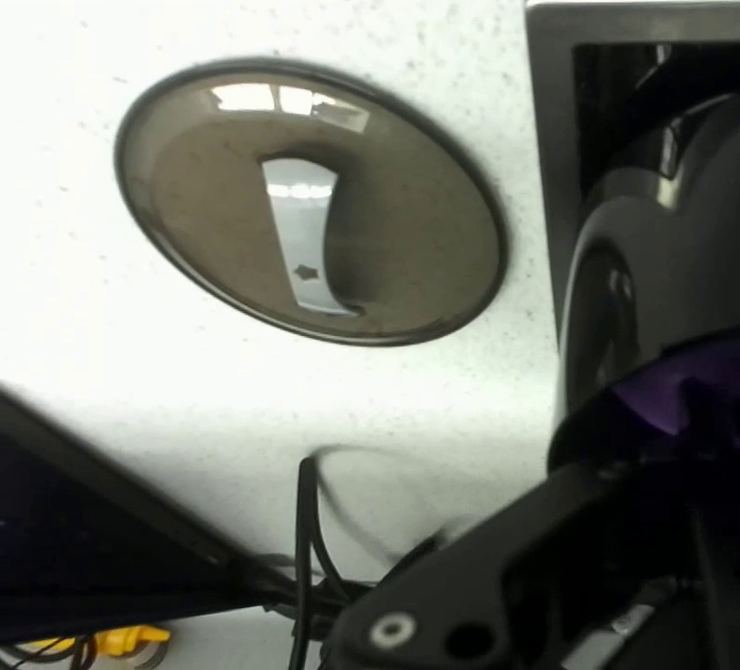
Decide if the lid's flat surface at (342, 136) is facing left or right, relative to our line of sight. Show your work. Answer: Normal (right, down, forward): (-0.23, 0.79, -0.56)
Result: left
